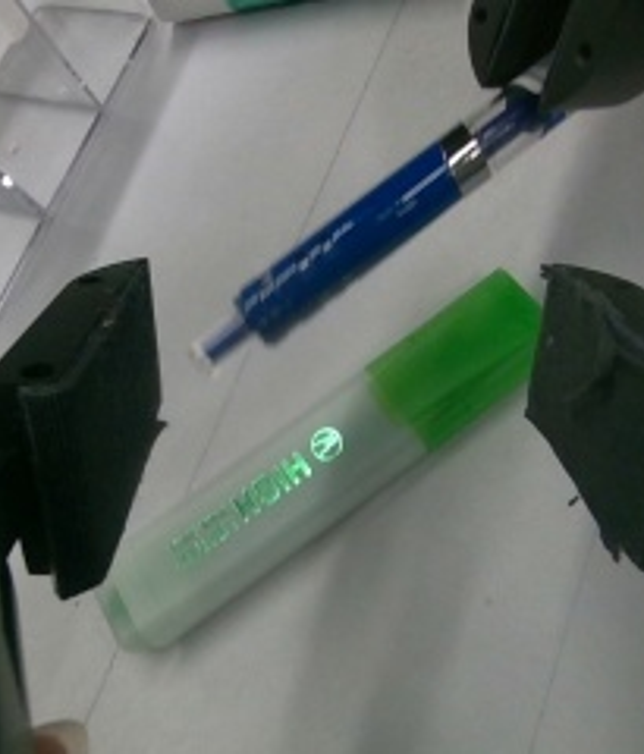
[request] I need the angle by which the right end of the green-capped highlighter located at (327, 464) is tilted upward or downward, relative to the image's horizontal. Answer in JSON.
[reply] {"direction": "up", "degrees": 37}
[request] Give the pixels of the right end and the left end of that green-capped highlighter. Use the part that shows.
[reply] (538, 305) and (109, 627)
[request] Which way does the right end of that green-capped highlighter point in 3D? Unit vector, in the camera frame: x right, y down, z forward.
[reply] (0.80, -0.60, 0.00)
